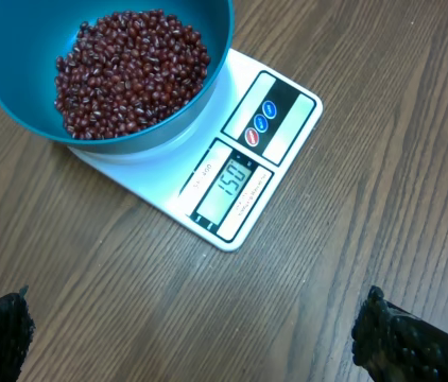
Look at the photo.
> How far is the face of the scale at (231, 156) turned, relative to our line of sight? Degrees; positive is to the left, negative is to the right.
-4
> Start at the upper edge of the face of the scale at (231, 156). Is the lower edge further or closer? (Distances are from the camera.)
closer
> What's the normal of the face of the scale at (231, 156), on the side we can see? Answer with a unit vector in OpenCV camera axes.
x=0.05, y=-0.20, z=-0.98
